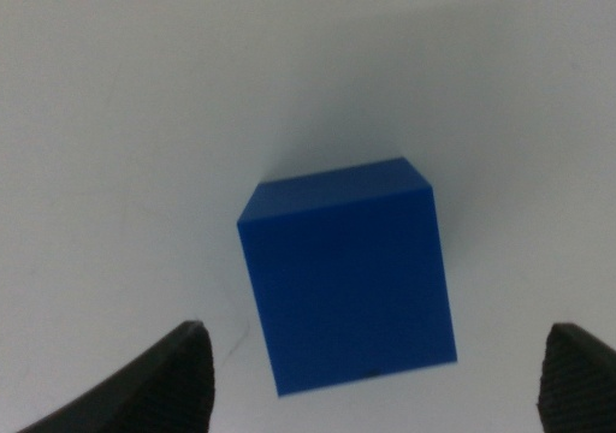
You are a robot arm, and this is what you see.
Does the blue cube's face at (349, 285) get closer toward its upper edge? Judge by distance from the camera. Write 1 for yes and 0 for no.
1
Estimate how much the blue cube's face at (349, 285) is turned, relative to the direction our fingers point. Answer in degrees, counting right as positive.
1
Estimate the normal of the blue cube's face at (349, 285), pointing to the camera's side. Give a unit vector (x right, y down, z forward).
[-0.06, 0.22, -0.97]
